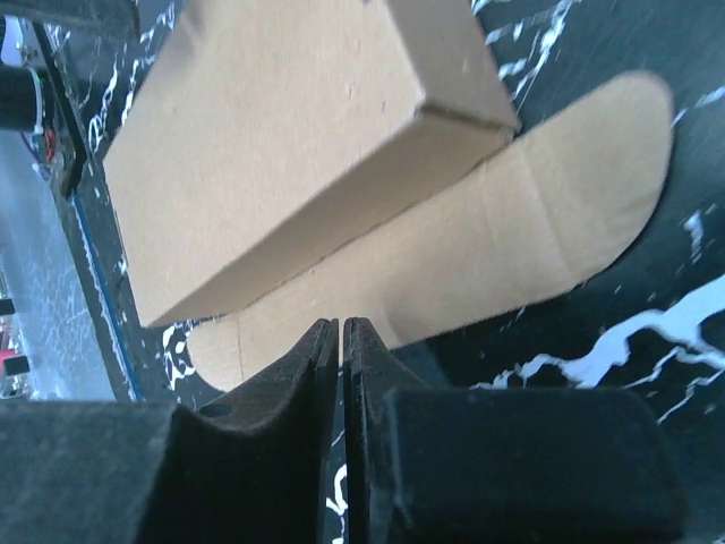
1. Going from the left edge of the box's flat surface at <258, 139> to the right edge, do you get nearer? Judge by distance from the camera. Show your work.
Normal (right, down, forward): x=-0.67, y=0.10, z=-0.74
Result: yes
